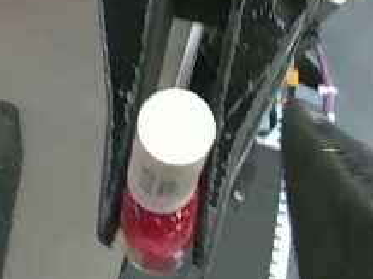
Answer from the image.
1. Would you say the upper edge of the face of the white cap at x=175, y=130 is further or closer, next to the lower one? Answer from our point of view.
Further
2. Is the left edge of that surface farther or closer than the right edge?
Closer
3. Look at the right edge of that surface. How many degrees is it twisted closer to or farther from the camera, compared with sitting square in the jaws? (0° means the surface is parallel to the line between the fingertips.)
Farther from the camera by 7 degrees
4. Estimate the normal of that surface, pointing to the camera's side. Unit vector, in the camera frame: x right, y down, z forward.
(0.17, -0.31, -0.93)
